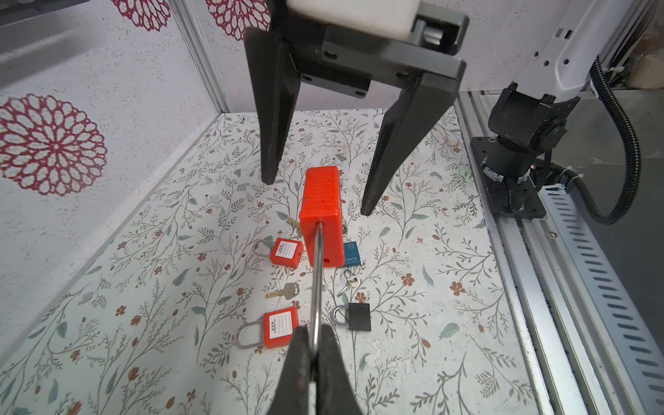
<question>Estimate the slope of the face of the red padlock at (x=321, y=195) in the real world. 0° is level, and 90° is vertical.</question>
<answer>9°</answer>
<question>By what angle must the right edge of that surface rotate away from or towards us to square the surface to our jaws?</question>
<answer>turn it 6° away from us</answer>
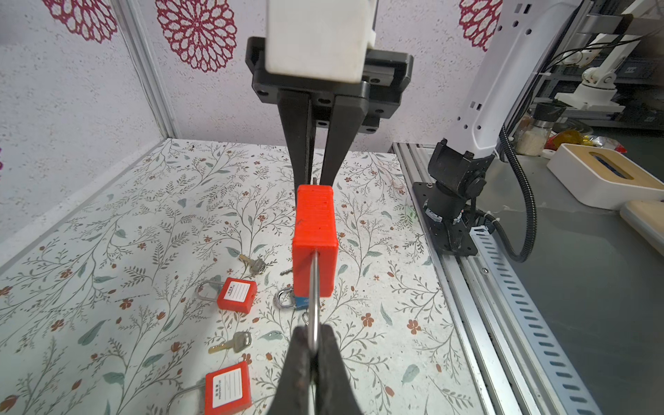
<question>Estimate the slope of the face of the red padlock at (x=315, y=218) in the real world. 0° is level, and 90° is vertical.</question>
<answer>1°</answer>
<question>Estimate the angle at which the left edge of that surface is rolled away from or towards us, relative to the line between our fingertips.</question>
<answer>0°</answer>
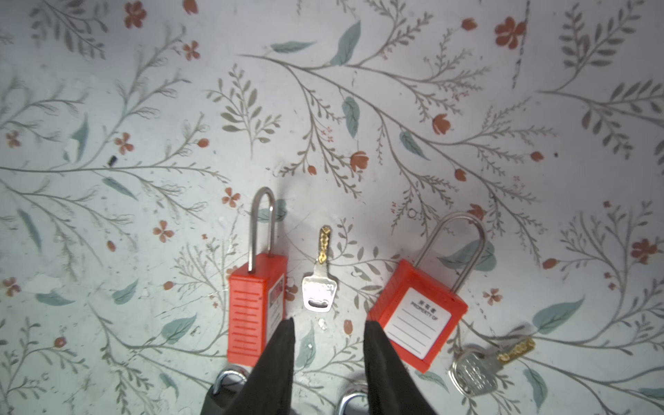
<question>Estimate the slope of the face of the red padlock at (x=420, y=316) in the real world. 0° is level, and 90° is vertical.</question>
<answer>2°</answer>
